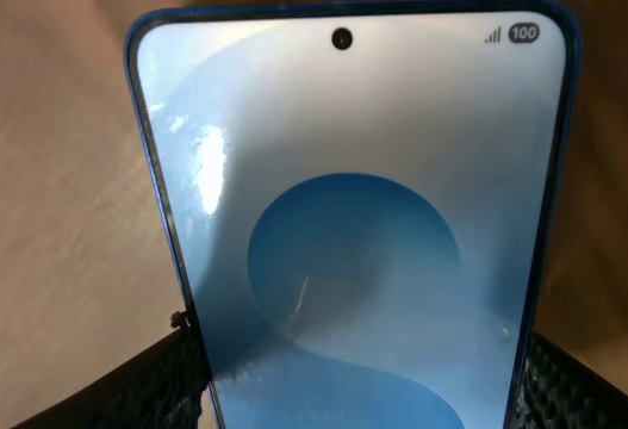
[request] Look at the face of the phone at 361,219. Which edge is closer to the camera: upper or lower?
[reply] the upper edge
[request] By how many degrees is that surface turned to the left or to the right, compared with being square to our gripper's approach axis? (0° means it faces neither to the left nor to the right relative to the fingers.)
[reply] to the left by 3 degrees
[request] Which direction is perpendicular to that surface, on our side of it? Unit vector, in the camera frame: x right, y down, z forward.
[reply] [-0.17, 0.37, -0.91]
